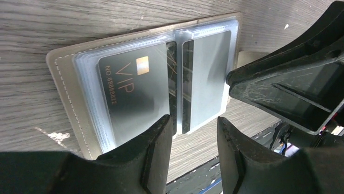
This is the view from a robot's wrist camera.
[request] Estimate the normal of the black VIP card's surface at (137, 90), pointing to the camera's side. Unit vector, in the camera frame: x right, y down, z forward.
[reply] [0.63, 0.41, -0.66]
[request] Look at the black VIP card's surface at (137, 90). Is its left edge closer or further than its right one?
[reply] Closer
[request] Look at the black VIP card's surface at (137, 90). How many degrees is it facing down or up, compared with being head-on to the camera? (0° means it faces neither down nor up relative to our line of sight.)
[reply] Down by 27 deg
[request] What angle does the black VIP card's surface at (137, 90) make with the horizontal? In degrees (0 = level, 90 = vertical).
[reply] 2 deg
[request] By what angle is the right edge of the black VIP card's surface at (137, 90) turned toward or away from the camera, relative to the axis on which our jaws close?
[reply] Away from the camera by 45 deg
